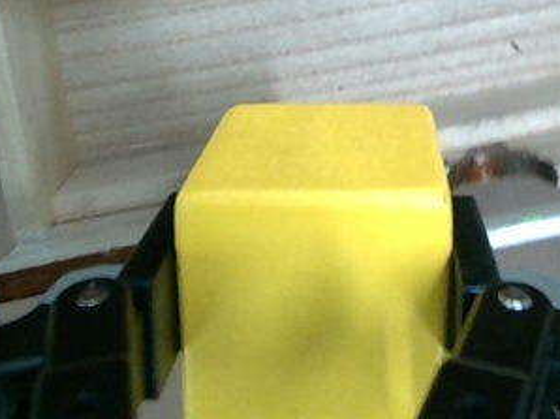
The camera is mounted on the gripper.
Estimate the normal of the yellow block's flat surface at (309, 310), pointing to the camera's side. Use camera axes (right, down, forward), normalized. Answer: [-0.12, 0.42, -0.90]
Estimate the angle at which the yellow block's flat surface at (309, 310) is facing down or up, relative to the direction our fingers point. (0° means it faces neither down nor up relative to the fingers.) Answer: 0°
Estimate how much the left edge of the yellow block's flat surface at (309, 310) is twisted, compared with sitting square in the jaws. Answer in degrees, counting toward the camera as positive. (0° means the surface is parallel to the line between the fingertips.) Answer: 0
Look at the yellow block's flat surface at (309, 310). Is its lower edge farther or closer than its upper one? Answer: Farther
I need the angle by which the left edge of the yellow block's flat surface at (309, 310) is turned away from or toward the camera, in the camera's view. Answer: Away by 5°
